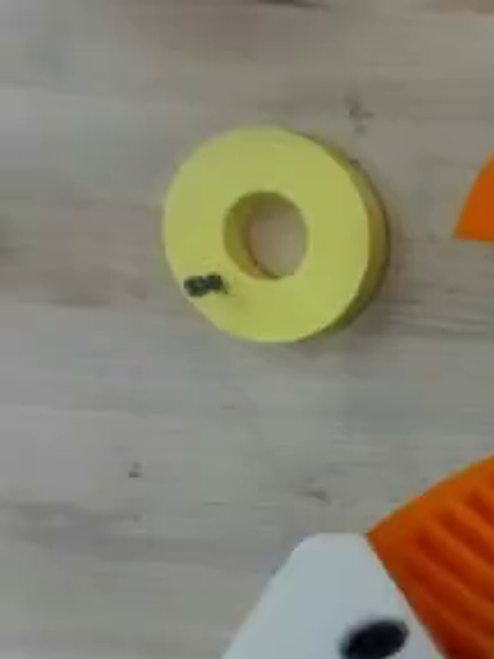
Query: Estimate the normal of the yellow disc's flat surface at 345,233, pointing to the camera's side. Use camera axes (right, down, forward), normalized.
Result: x=-0.55, y=0.07, z=-0.83
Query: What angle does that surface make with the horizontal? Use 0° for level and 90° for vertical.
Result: 1 deg
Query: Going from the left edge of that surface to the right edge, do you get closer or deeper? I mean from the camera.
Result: Closer
